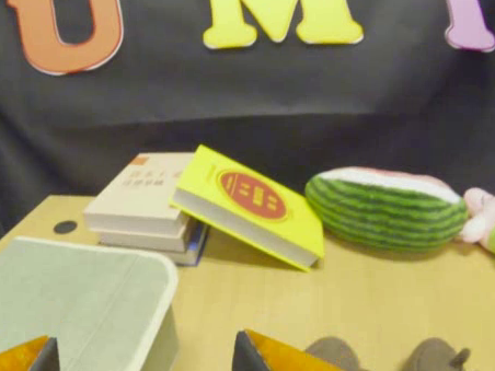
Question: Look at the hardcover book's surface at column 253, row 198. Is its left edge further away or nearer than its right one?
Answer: Nearer.

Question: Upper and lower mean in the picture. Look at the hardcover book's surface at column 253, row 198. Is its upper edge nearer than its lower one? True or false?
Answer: False.

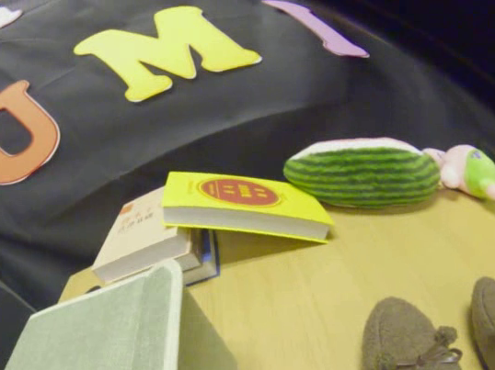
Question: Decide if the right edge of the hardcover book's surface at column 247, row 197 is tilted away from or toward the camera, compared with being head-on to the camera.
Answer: Away.

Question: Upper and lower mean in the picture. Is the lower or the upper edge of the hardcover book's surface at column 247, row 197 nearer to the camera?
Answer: Lower.

